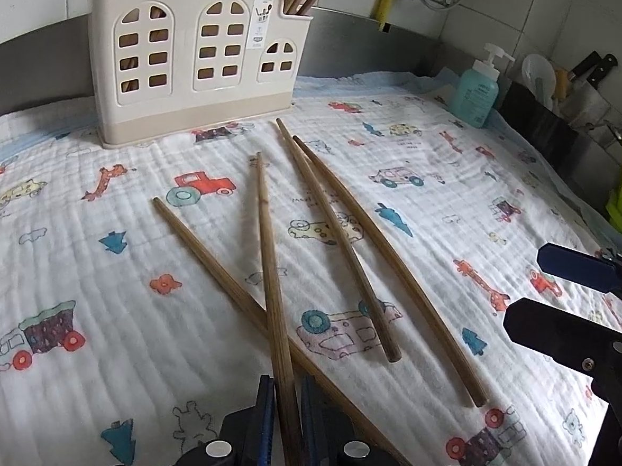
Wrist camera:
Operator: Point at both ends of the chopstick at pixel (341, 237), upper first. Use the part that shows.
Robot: (276, 118) and (397, 361)
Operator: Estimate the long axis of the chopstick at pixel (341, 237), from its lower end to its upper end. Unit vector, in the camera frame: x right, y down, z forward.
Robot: [-0.30, -0.70, 0.65]
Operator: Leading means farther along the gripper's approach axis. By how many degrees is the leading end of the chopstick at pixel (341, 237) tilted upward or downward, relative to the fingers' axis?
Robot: 43° upward
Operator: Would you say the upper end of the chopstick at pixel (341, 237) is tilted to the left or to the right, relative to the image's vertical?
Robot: To the left
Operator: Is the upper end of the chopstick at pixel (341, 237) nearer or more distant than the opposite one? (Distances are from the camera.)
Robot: More distant
